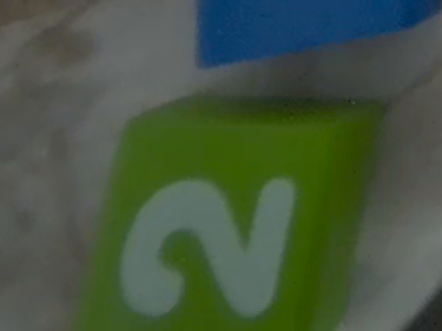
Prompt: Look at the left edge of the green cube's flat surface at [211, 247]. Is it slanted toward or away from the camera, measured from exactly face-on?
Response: away from the camera

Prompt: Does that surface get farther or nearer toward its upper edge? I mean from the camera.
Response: nearer

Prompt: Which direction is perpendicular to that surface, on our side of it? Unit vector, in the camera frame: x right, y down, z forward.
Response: [-0.43, 0.19, -0.88]

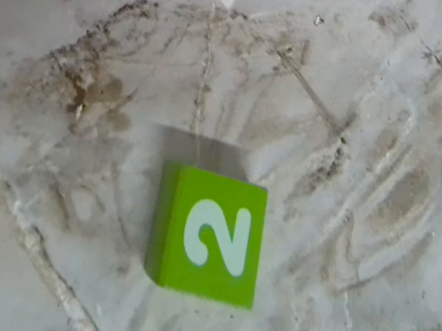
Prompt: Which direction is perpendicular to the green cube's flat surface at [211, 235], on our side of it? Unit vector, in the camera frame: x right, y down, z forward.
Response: [0.35, 0.08, -0.93]

